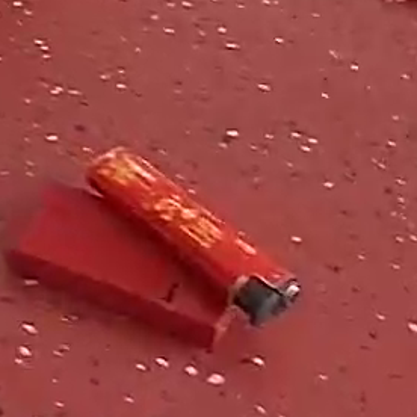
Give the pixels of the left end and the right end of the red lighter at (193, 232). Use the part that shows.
(98, 155) and (286, 311)
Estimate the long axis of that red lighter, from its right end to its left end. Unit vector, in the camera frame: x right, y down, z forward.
(-0.71, -0.54, 0.46)
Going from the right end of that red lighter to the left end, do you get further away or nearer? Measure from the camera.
Further away
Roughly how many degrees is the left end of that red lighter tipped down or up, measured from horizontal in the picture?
Up by 40°
